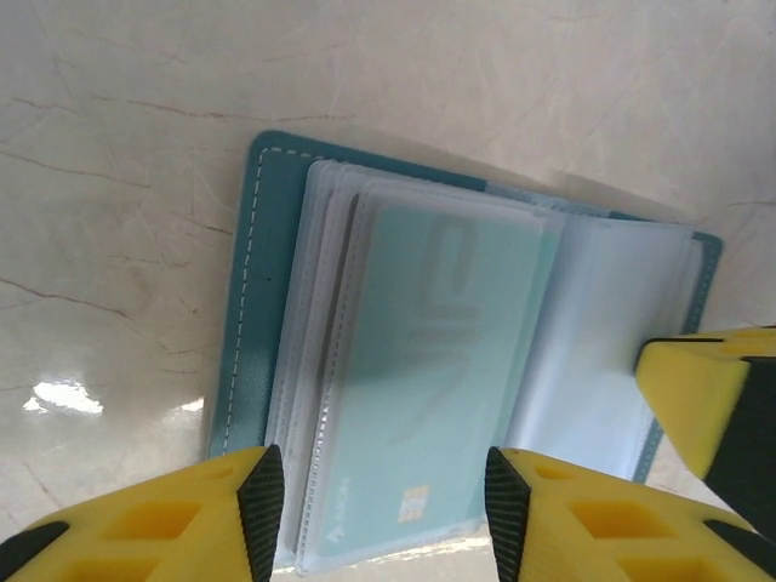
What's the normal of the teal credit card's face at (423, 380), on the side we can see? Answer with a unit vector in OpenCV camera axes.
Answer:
x=0.44, y=0.24, z=-0.87
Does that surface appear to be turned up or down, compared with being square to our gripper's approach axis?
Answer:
up
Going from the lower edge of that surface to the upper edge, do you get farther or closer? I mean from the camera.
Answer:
closer
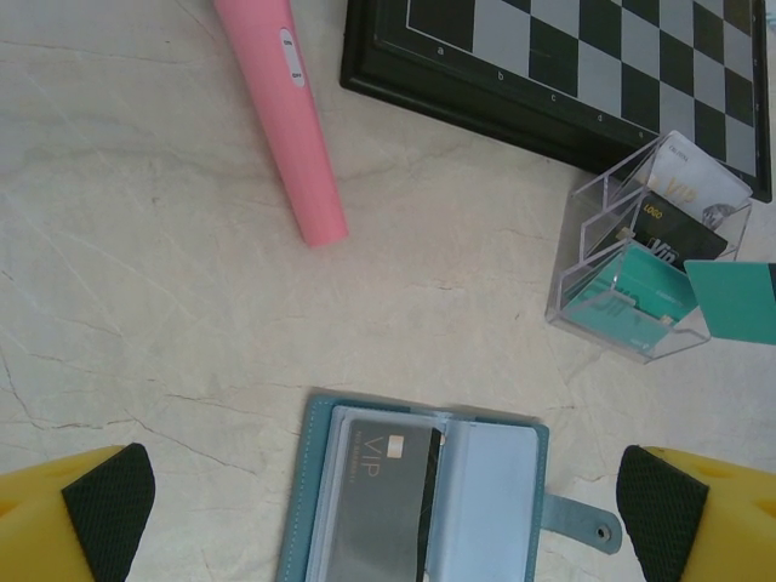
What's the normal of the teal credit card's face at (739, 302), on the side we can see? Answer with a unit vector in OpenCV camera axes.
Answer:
x=-0.69, y=0.61, z=-0.38
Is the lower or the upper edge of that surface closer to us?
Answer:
the upper edge
